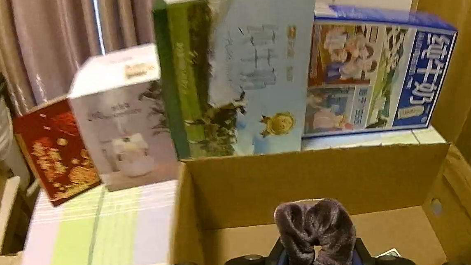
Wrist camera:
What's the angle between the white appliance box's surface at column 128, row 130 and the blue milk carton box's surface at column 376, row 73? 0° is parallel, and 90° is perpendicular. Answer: 7 degrees
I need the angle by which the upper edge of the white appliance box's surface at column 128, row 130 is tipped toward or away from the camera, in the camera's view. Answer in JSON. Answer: {"direction": "toward", "degrees": 36}
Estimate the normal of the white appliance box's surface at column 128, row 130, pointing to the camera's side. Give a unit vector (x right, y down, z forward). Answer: x=0.17, y=0.59, z=-0.79
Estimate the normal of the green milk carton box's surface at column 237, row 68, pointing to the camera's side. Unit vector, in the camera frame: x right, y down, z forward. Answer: x=0.19, y=0.60, z=-0.78
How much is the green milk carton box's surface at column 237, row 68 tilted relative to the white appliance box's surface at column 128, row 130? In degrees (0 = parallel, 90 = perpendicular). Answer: 1 degree
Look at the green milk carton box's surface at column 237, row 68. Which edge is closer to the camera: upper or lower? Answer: upper
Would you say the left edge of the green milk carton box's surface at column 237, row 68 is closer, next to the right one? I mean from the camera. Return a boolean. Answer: true
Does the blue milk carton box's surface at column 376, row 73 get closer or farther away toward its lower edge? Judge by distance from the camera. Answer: farther away
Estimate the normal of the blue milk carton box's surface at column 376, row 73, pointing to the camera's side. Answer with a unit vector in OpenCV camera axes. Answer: x=0.06, y=0.59, z=-0.81
